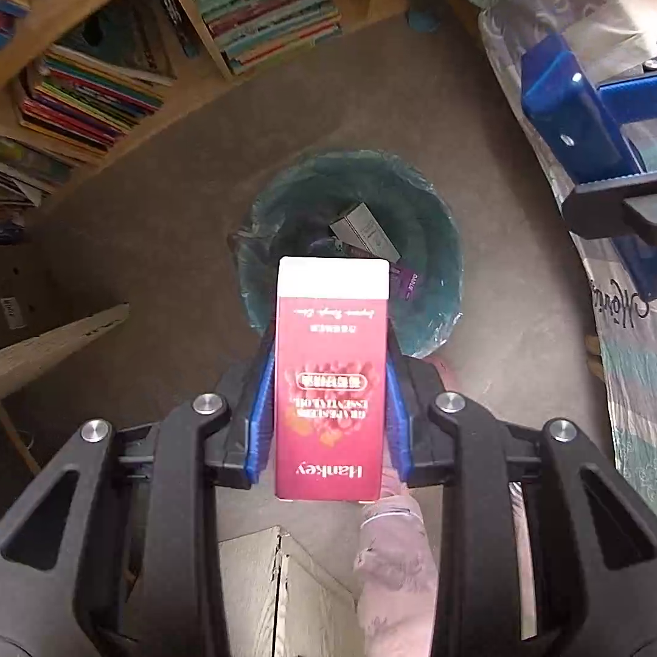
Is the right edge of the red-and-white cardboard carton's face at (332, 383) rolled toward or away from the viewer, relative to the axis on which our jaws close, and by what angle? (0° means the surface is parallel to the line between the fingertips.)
Toward by 1 degree.
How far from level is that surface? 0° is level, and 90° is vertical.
13 degrees.
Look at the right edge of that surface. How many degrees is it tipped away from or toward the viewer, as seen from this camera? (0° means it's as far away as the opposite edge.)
0 degrees.
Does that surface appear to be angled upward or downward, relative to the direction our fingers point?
Up.
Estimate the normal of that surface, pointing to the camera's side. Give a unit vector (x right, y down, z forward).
[-0.01, 0.00, -1.00]
